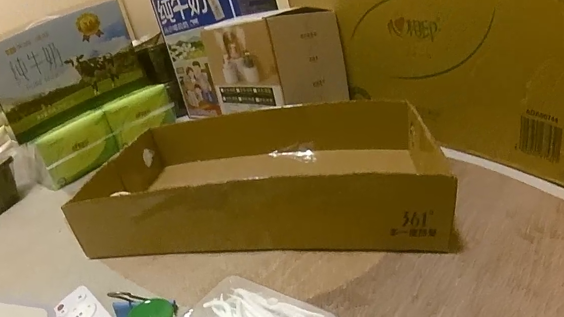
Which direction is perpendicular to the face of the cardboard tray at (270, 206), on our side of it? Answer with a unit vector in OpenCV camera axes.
(-0.12, 0.41, -0.90)
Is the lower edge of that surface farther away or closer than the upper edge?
farther away
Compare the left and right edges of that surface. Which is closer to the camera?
the right edge
